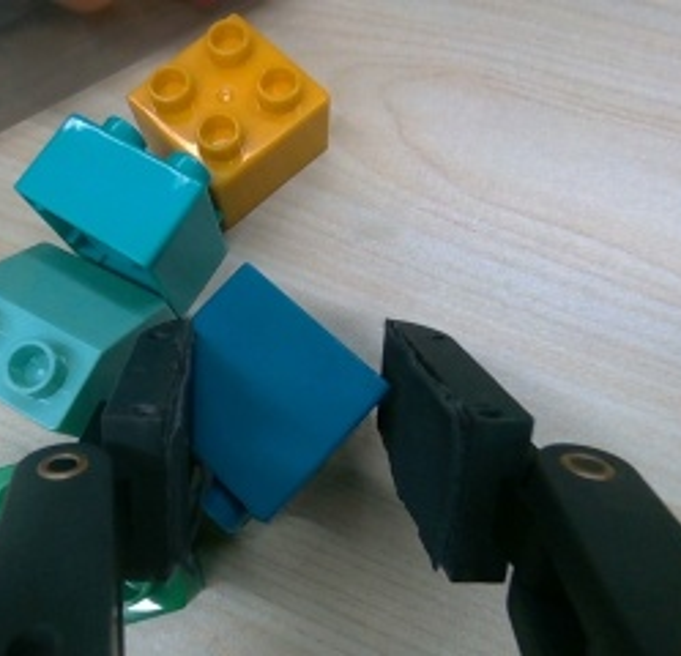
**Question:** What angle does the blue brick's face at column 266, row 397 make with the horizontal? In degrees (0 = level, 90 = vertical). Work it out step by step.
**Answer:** Normal (right, down, forward): [0.05, -0.27, -0.96]
Up: [0.05, -0.26, -0.96]
Result: 1°.

